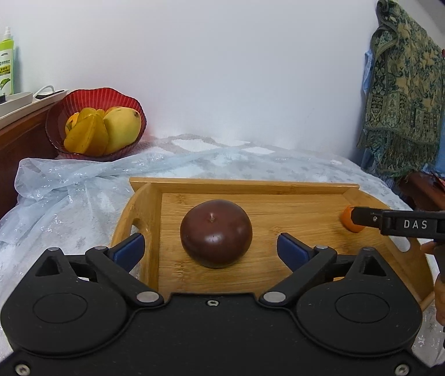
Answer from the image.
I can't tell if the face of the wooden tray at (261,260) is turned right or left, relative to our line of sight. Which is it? right
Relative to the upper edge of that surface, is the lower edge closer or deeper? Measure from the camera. closer
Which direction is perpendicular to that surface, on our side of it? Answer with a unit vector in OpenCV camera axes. (0.15, -0.82, -0.55)
